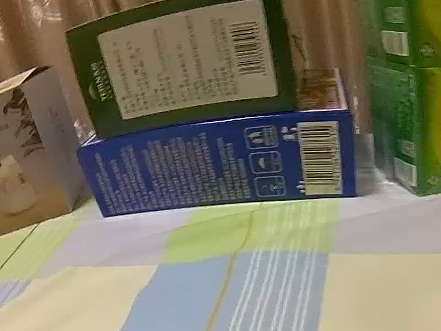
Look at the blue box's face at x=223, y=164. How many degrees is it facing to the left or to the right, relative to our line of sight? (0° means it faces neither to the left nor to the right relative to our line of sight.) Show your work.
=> Normal (right, down, forward): x=-0.20, y=0.40, z=-0.90
Result: left by 12 degrees
